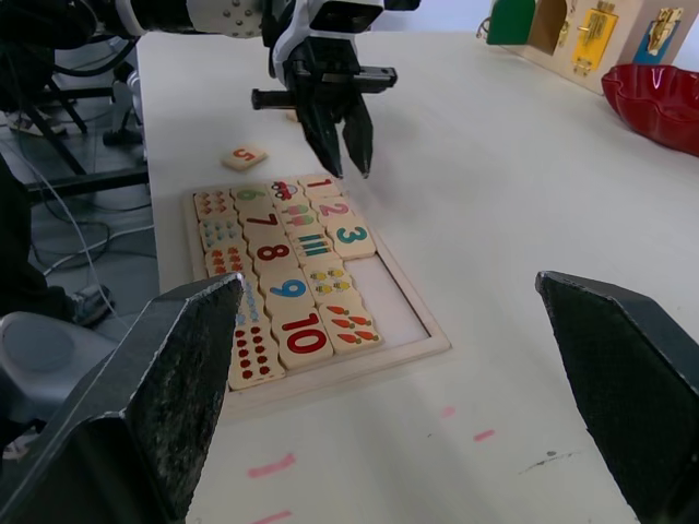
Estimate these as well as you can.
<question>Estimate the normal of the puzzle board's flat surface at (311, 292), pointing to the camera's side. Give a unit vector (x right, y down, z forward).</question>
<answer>x=0.09, y=-0.75, z=-0.66</answer>
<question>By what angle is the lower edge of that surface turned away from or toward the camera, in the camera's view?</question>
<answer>Toward by 44°</answer>
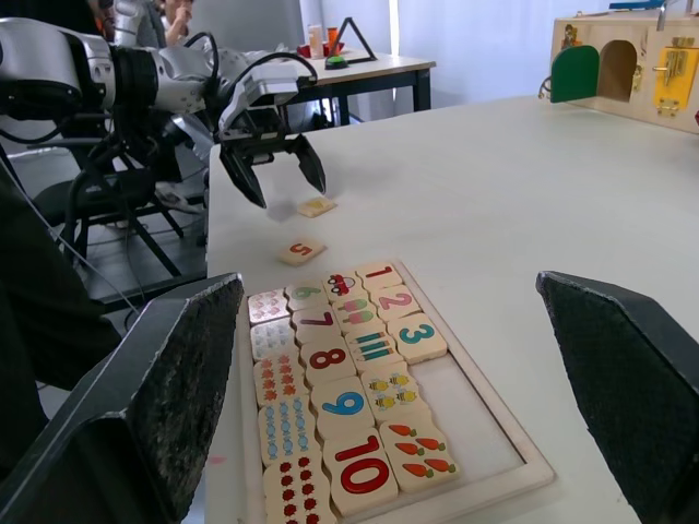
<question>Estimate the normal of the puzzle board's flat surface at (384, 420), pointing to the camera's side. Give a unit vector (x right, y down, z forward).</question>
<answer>x=-0.09, y=-0.84, z=-0.53</answer>
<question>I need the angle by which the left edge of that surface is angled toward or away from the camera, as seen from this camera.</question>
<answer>Away by 2°</answer>
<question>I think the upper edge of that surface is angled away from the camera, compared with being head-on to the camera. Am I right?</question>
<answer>Yep</answer>
